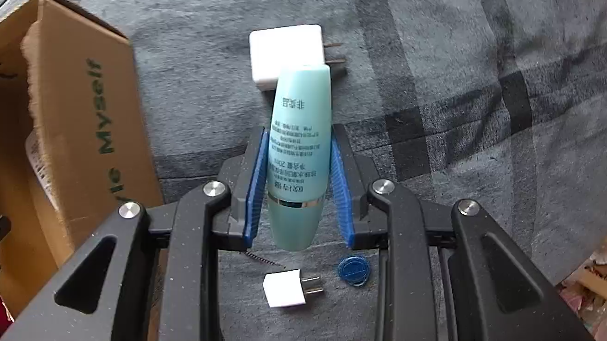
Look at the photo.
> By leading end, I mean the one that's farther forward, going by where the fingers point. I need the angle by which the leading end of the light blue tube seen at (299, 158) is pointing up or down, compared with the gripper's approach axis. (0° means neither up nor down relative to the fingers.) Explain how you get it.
Ends: upper (305, 64); lower (292, 250)
Axis, lower to upper (right, down, forward): [0.06, -0.94, -0.34]
Fingers: [-0.02, -0.60, 0.80]
Result: 73 deg up.
